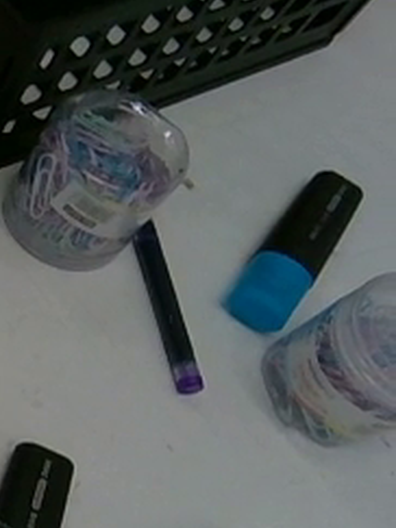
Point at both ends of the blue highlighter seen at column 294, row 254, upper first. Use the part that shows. column 346, row 177 and column 246, row 326
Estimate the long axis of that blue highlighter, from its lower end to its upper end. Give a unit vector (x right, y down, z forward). (0.35, -0.56, 0.75)
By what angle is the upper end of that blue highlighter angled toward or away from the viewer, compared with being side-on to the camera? away from the viewer by 51°
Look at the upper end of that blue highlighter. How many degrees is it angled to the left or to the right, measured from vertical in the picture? to the right by 34°
